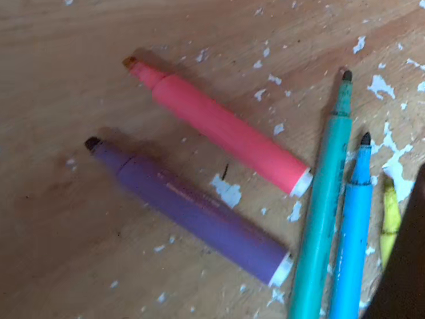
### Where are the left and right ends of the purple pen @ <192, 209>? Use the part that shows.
<86, 140> and <289, 272>

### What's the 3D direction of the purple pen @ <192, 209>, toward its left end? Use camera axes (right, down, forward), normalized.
x=-0.79, y=-0.57, z=0.23

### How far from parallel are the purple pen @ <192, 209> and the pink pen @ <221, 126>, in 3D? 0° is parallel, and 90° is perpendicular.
2 degrees

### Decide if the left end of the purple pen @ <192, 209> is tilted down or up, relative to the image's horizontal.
up

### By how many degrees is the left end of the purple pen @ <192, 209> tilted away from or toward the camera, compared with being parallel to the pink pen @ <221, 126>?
0 degrees

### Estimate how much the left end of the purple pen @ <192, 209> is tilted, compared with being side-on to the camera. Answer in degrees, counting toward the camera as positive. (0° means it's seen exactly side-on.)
-13

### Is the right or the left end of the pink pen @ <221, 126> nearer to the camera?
right

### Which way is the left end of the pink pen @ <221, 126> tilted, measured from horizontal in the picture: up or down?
up

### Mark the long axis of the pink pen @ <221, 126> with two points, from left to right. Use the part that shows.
<126, 58> and <307, 188>

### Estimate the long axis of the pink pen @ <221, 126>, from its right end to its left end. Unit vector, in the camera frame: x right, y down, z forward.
x=-0.77, y=-0.60, z=0.24

